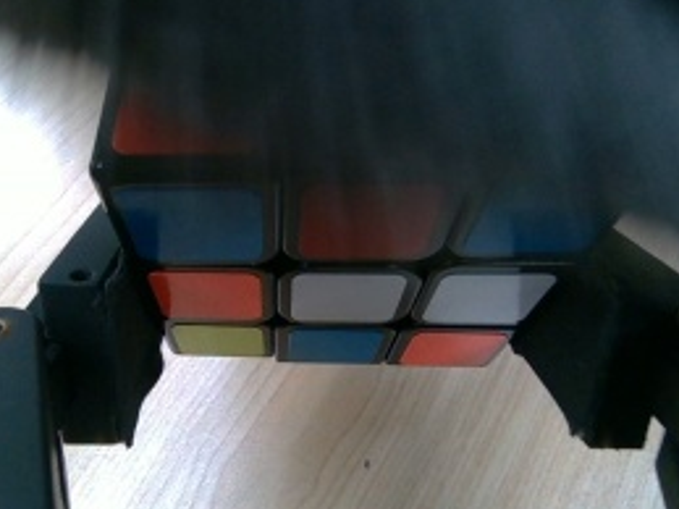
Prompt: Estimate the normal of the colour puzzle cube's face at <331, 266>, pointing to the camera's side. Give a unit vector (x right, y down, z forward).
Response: x=0.06, y=0.77, z=-0.64

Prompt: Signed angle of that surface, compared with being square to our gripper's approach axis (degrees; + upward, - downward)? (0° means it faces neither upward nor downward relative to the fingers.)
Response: -28

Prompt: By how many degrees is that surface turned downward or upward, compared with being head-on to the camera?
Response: Down by 51°.

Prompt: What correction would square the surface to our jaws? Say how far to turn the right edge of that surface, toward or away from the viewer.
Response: Turn it away from the viewer by 1°.

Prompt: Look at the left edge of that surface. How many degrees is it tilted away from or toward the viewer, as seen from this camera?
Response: Toward by 4°.

